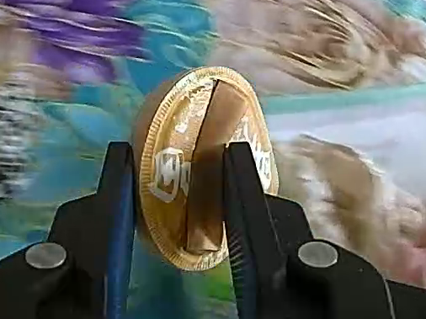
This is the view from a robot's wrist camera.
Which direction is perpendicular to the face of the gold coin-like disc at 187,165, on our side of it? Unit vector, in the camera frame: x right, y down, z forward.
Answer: (0.65, 0.08, -0.76)
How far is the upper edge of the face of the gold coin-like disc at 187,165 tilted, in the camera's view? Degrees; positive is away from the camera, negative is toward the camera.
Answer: -7
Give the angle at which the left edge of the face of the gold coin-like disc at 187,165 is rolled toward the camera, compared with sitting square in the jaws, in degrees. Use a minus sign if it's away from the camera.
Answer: 35
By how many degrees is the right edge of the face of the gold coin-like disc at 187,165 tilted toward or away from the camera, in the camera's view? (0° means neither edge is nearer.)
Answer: away from the camera by 38°
